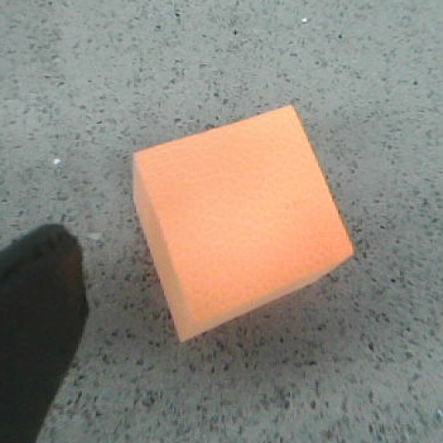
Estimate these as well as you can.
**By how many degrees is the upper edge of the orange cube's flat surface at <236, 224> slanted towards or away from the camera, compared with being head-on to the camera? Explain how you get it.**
Normal (right, down, forward): [0.11, -0.26, -0.96]
Result: Away by 15°.

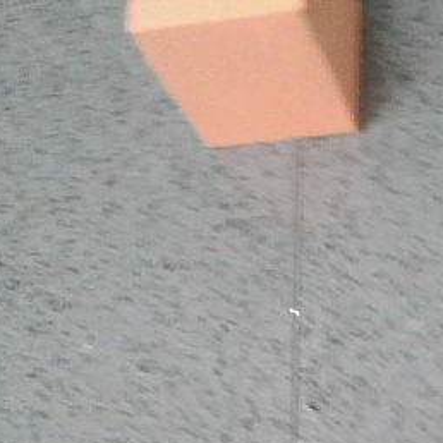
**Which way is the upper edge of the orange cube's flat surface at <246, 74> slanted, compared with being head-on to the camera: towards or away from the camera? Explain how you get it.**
Normal (right, down, forward): [-0.09, 0.85, -0.52]
Result: Towards.

